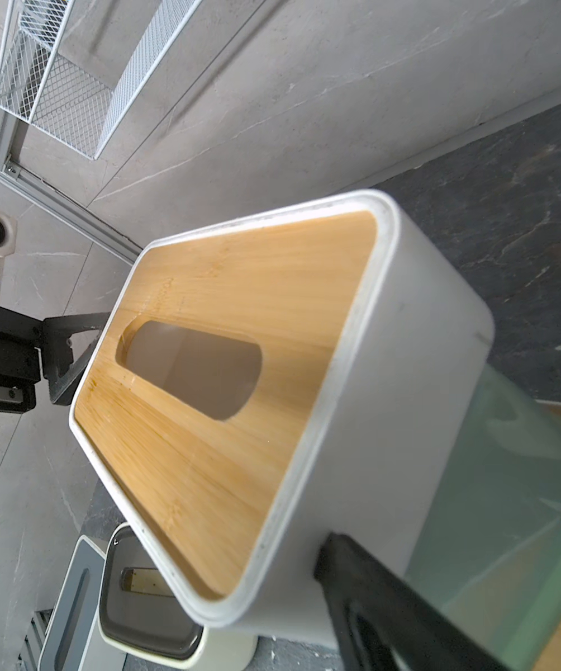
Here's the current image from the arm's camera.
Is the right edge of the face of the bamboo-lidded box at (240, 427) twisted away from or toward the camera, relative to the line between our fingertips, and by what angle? toward by 55 deg
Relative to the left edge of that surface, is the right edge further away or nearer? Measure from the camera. nearer
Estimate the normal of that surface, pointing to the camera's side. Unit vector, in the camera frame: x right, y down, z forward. x=-0.63, y=-0.40, z=-0.66
